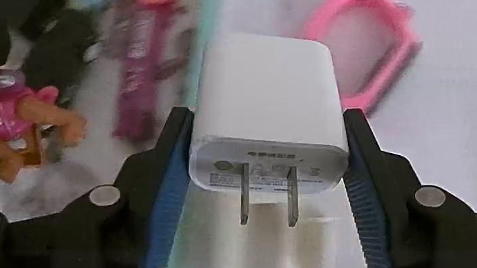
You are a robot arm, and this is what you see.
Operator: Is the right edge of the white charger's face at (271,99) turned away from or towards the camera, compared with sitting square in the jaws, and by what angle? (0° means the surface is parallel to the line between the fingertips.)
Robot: away from the camera by 6 degrees
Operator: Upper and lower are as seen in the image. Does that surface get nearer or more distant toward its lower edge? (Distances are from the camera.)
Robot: nearer
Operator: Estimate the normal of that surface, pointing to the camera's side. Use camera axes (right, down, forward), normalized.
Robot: [0.06, -0.49, -0.87]
